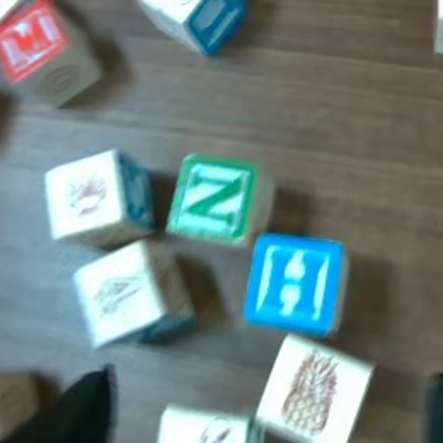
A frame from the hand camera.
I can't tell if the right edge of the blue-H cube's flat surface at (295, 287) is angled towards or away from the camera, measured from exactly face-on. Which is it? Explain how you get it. Normal (right, down, forward): x=-0.32, y=-0.18, z=-0.93
Result: towards
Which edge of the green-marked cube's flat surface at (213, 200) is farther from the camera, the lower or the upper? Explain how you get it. Normal (right, down, forward): x=-0.32, y=-0.16, z=-0.93
Result: upper
